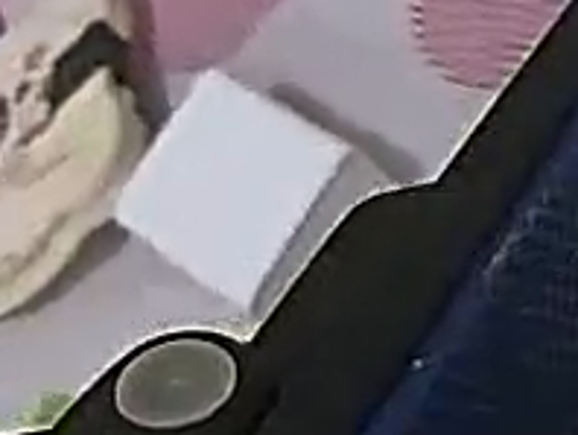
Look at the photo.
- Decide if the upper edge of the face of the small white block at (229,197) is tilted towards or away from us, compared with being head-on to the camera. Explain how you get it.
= Normal (right, down, forward): (-0.55, -0.46, -0.70)
Result: away from us
